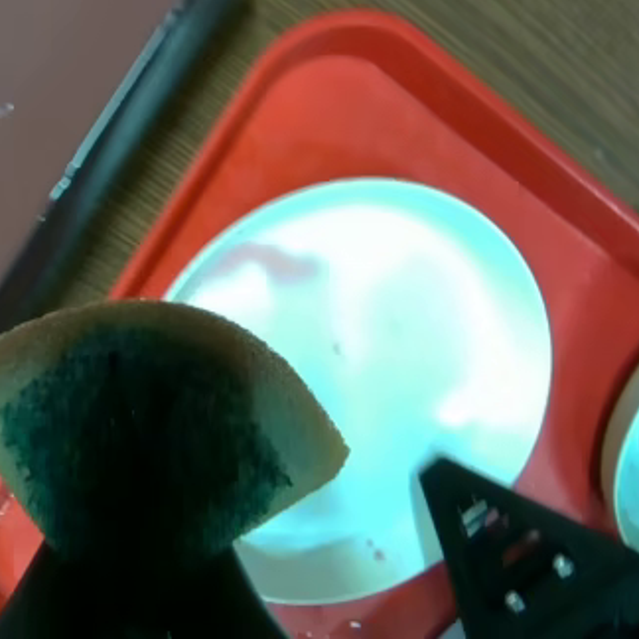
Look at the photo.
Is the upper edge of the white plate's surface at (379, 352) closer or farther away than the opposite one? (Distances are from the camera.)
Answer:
closer
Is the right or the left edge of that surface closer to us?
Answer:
the left edge
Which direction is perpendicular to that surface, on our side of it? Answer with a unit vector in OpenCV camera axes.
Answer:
[0.39, 0.30, -0.87]
